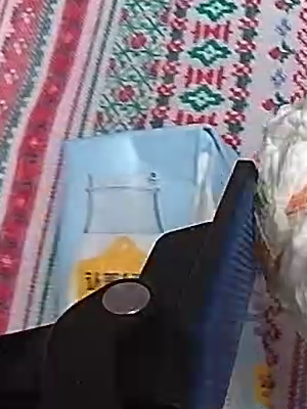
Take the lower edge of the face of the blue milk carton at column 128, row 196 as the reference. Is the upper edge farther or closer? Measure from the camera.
Farther
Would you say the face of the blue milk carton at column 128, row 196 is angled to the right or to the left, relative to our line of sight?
To the left
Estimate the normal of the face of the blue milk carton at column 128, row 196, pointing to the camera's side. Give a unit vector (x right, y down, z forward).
(-0.49, -0.25, -0.84)
